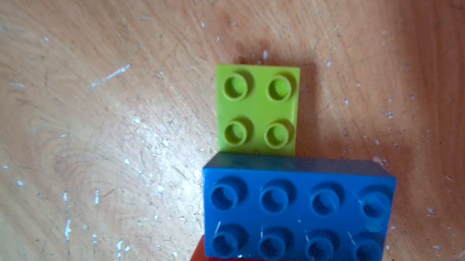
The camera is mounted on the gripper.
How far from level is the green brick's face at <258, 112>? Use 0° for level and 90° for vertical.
2 deg
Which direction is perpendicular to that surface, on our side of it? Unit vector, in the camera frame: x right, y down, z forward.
(-0.19, 0.16, -0.97)
